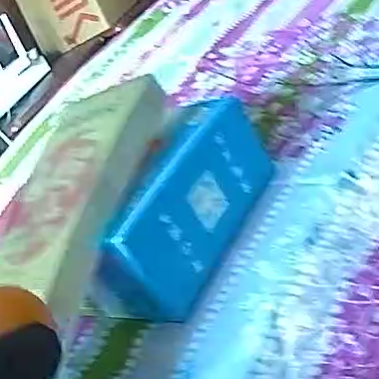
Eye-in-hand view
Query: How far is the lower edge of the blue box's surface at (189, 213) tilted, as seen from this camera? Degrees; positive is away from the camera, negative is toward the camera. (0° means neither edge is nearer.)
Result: -6
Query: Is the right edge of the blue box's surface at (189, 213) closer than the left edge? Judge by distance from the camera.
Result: No
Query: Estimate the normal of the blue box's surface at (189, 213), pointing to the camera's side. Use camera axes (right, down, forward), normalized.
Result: (0.68, -0.09, -0.72)
